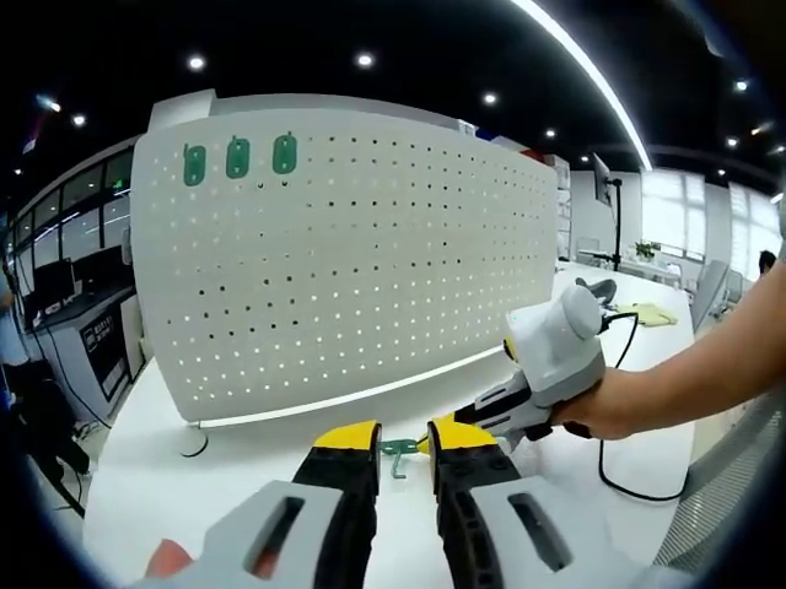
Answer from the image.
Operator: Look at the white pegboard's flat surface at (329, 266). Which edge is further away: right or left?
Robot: the right edge
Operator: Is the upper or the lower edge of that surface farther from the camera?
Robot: the lower edge
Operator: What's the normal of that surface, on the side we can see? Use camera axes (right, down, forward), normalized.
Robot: [0.44, 0.24, -0.87]
